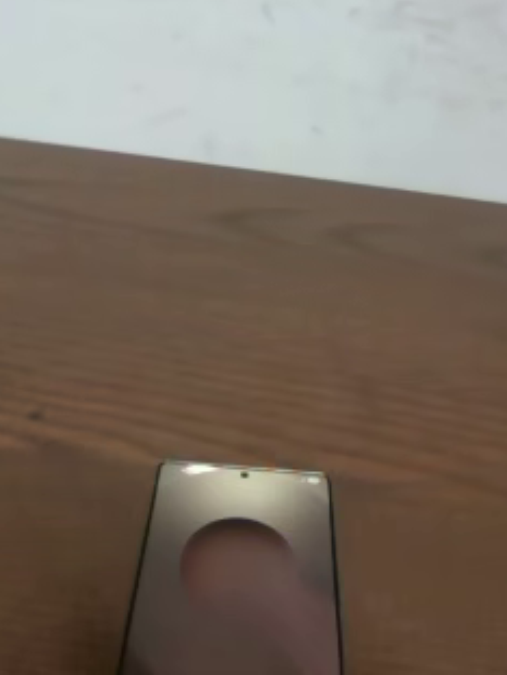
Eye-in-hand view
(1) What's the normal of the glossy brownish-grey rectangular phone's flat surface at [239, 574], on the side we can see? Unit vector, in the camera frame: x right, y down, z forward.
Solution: (0.12, -0.79, -0.60)
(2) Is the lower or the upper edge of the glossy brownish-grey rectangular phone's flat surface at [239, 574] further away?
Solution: the upper edge
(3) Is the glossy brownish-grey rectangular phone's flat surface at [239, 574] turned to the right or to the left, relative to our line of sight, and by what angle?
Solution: 7 degrees to the right
